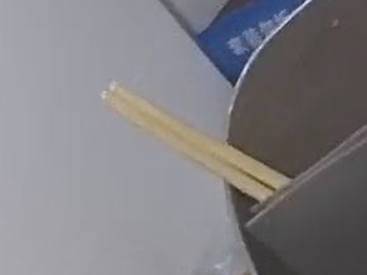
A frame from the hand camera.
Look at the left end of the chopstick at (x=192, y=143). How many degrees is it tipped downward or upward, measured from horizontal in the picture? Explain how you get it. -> Ends: left (x=104, y=90); right (x=281, y=194)
Result: up by 31°
